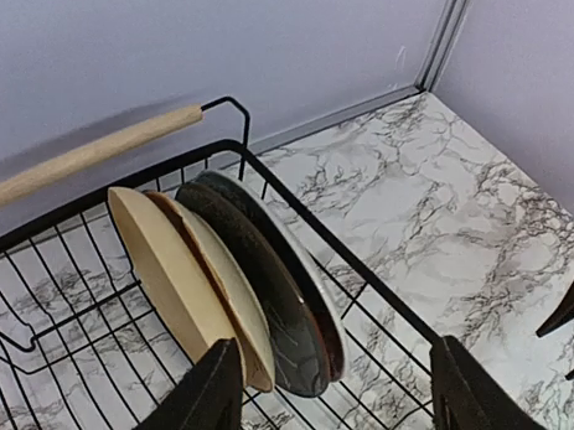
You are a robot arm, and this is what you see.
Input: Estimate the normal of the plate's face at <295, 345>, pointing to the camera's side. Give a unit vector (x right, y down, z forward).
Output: [-0.59, 0.47, -0.66]
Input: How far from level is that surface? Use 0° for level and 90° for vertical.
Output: 79°
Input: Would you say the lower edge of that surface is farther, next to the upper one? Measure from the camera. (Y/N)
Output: Y
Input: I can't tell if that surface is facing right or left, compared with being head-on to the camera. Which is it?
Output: left
